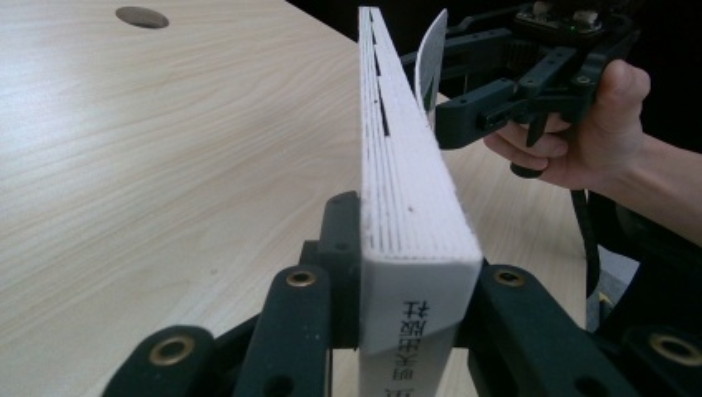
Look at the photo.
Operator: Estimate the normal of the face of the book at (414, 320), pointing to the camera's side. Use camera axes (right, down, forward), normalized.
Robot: (0.00, 0.58, -0.82)
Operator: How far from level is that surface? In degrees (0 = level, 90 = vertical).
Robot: 82°.
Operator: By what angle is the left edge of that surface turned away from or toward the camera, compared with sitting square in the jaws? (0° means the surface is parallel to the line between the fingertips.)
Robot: 0°.
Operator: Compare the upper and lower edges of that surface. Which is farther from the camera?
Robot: Lower.
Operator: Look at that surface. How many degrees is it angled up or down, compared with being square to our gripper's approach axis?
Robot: 17° down.
